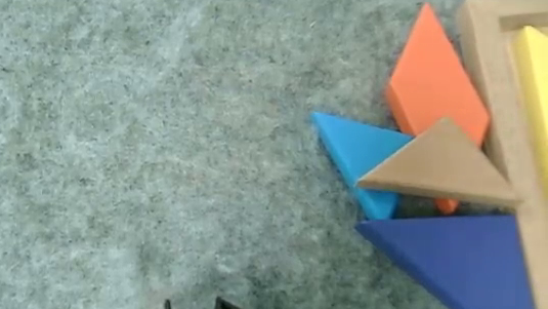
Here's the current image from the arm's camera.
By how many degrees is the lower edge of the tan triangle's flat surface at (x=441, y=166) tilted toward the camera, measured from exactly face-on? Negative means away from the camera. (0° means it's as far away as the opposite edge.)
27

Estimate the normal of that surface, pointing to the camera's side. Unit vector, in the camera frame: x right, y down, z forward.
(0.07, -0.46, -0.88)

